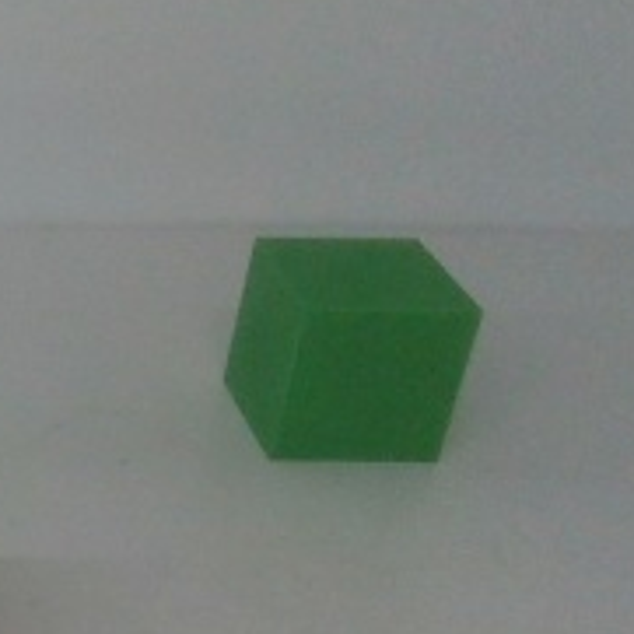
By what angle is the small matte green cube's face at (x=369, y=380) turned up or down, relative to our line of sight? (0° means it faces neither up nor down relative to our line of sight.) down by 33 deg
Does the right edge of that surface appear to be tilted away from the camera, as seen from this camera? yes
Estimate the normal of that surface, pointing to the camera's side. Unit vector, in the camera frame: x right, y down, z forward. (0.25, 0.49, -0.83)
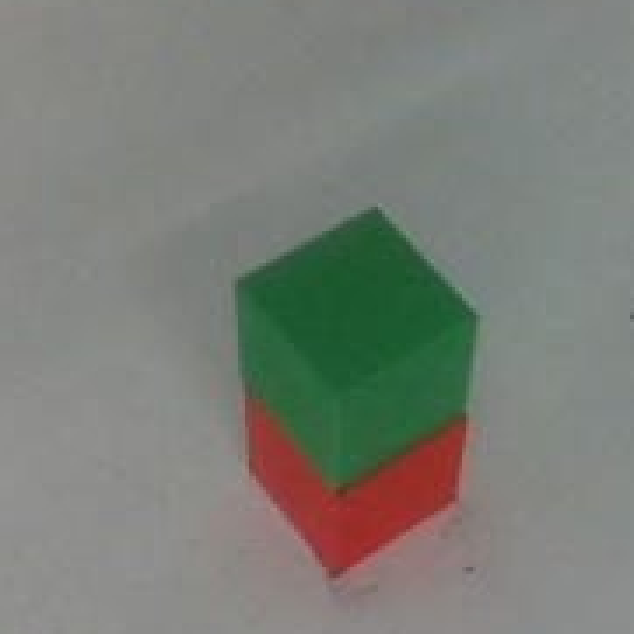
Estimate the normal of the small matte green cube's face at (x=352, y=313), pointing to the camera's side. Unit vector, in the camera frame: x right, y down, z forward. (0.01, -0.60, -0.80)
